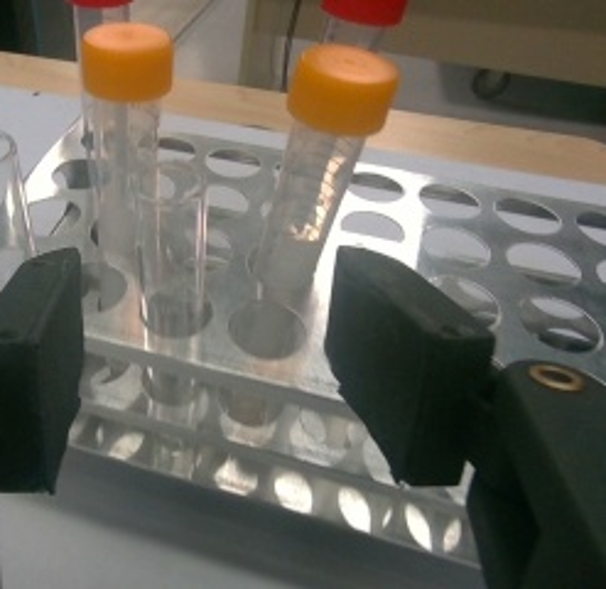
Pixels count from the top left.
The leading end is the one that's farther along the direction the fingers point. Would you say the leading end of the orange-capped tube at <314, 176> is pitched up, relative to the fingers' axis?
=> no
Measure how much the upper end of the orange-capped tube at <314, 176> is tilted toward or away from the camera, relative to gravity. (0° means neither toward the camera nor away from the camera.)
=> toward the camera by 1 degree
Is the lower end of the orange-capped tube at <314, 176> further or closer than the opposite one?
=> further
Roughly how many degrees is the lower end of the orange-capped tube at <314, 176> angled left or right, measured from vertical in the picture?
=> left by 18 degrees
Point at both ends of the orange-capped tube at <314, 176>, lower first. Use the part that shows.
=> <277, 291> and <356, 48>
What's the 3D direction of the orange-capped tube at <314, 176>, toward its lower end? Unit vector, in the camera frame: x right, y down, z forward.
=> x=-0.25, y=0.66, z=0.70
